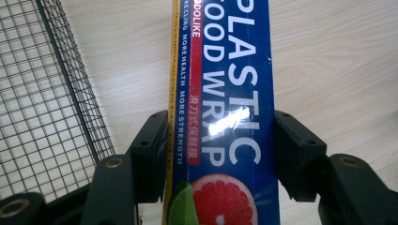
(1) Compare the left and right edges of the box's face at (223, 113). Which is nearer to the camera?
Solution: Left
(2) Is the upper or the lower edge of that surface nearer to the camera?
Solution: Lower
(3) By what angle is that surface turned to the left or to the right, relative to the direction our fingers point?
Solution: 11 degrees right
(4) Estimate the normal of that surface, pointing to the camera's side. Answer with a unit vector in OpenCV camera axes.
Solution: [0.17, -0.24, -0.96]
